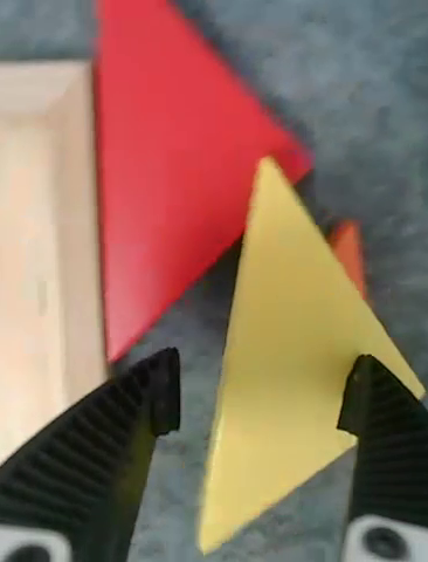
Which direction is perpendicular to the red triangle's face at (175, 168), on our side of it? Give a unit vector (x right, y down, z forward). x=-0.04, y=0.19, z=-0.98
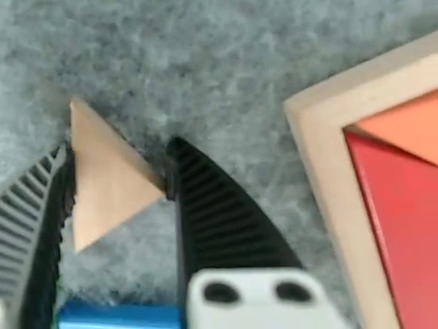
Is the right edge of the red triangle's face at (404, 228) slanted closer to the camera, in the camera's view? No.
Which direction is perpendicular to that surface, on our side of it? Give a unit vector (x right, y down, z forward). x=0.24, y=0.55, z=-0.80
